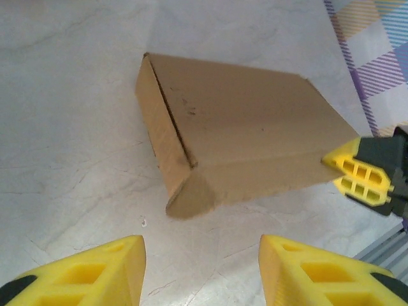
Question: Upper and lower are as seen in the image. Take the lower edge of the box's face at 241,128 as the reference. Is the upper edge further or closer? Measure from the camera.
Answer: further

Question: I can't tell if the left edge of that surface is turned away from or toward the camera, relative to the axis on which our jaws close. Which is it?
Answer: toward

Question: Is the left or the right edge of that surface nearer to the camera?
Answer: left

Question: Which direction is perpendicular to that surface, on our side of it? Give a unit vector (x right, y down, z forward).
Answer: (0.38, -0.64, -0.67)

